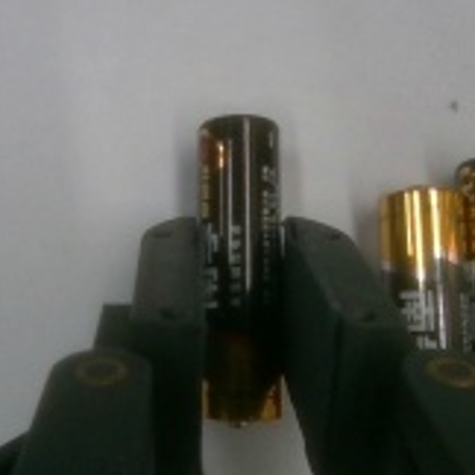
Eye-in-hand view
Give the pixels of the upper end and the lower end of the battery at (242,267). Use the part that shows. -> (237,115) and (246,423)
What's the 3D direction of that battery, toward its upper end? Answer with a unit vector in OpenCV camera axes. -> (-0.03, -0.99, 0.17)
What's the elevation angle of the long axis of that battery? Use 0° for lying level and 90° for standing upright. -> 3°
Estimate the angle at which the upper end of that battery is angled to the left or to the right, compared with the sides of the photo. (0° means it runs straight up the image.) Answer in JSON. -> {"direction": "left", "degrees": 2}
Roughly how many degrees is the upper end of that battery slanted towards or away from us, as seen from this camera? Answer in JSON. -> {"direction": "away", "degrees": 8}
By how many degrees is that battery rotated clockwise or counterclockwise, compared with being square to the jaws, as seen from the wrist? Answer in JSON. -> {"direction": "CCW", "degrees": 1}
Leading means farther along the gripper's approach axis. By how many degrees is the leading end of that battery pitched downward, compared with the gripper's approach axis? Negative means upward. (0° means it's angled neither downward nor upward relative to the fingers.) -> -61
